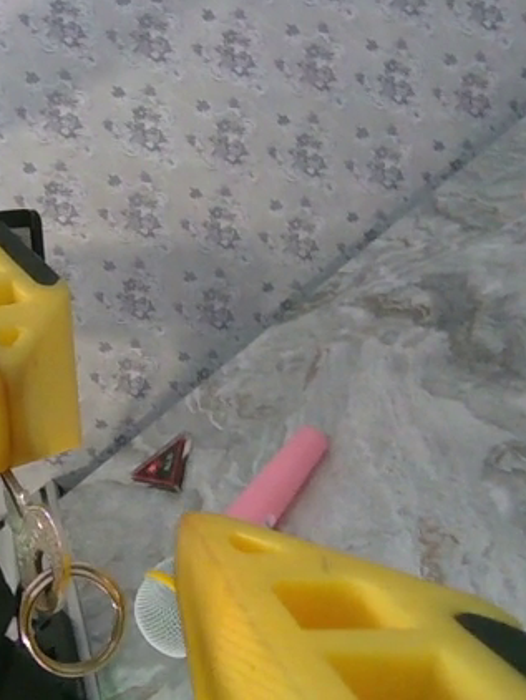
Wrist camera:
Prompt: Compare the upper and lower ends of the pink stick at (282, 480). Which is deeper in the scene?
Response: Upper

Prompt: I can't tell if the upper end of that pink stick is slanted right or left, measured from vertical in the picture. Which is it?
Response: Right

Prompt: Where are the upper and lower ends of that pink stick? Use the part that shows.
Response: (321, 432) and (243, 528)

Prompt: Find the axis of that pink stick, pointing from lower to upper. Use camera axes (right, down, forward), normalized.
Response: x=0.53, y=-0.57, z=0.63

